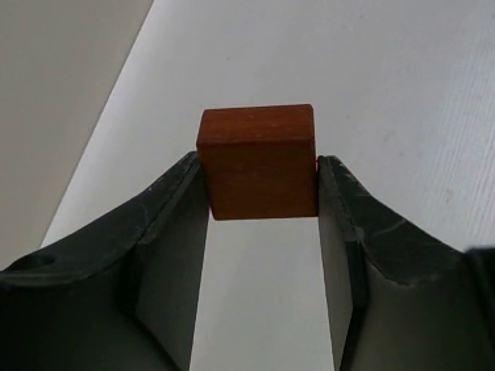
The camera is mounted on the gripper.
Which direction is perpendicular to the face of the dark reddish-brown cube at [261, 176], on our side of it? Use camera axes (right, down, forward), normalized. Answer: x=-0.12, y=0.67, z=-0.73
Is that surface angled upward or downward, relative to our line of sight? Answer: Down.
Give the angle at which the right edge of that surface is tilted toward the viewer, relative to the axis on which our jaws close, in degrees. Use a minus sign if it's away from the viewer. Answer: 4
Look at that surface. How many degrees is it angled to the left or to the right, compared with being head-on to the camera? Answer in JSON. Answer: {"direction": "left", "degrees": 8}
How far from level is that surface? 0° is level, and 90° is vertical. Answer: 58 degrees.
